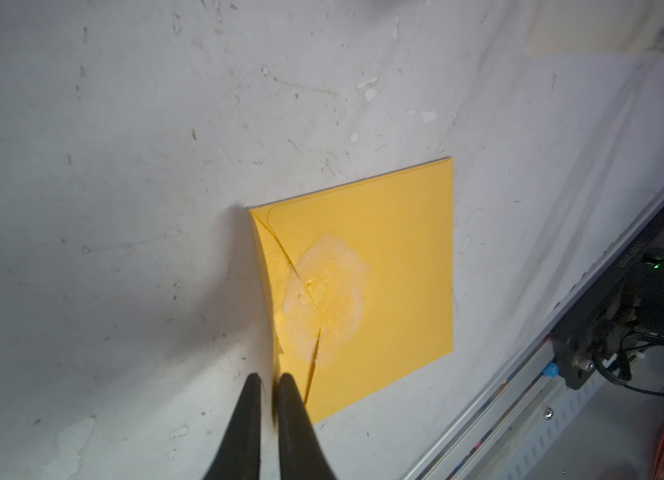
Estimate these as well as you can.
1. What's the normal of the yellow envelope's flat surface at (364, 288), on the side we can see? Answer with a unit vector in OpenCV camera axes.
(0.55, 0.20, -0.81)
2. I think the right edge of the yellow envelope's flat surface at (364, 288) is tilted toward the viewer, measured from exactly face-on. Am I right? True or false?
False
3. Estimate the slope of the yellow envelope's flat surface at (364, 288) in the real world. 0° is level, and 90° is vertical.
1°
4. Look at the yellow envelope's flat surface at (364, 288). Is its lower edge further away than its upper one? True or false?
True
